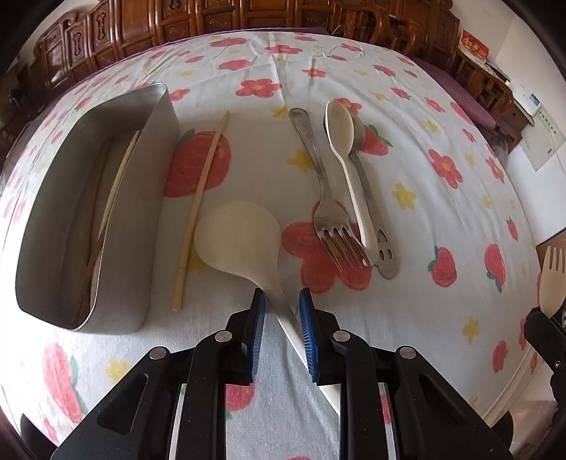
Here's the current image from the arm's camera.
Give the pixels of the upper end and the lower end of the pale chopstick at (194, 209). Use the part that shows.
(226, 110) and (176, 311)
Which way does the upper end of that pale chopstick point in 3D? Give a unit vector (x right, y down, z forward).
[0.04, -0.91, 0.42]
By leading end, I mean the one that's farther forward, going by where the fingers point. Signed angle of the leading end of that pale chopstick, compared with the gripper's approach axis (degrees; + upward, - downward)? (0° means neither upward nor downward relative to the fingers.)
53
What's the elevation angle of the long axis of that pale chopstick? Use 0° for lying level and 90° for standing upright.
0°
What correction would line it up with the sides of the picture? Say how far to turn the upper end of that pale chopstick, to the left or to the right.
turn it left by 14°
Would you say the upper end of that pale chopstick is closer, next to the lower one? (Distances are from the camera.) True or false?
false
